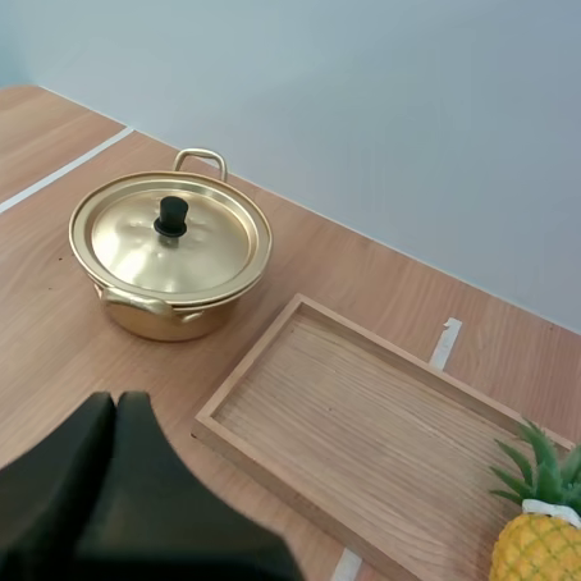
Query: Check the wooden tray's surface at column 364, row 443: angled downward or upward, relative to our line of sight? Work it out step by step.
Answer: Normal (right, down, forward): x=0.22, y=-0.67, z=-0.71
Result: Upward
